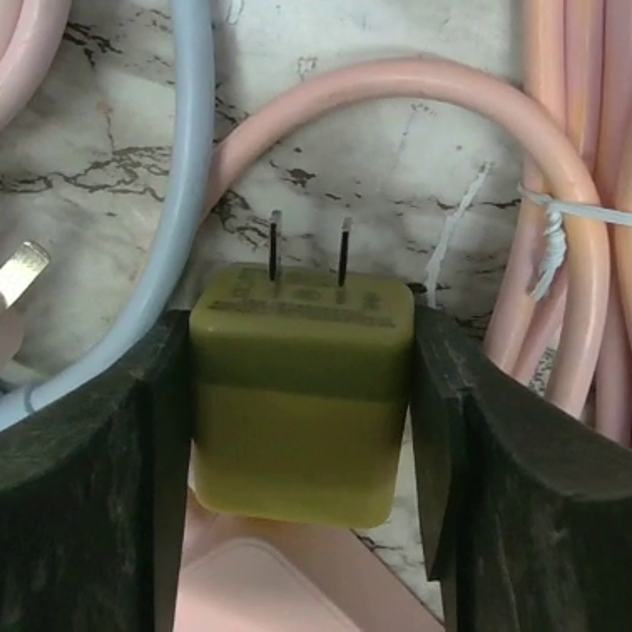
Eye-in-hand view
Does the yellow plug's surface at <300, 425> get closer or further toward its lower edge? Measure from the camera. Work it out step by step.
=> Normal (right, down, forward): [-0.10, 0.43, -0.90]
Result: further
